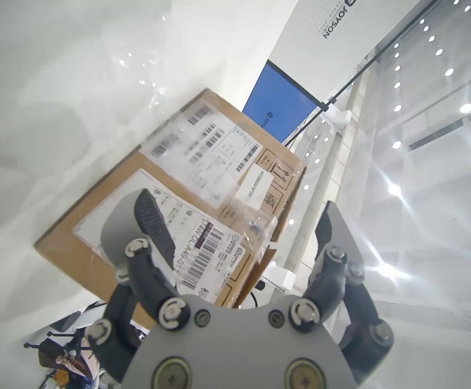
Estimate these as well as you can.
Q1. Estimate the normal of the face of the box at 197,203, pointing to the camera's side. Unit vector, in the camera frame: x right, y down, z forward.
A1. x=0.27, y=-0.22, z=-0.94

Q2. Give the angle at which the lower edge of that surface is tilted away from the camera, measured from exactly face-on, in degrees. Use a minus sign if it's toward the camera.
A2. -10

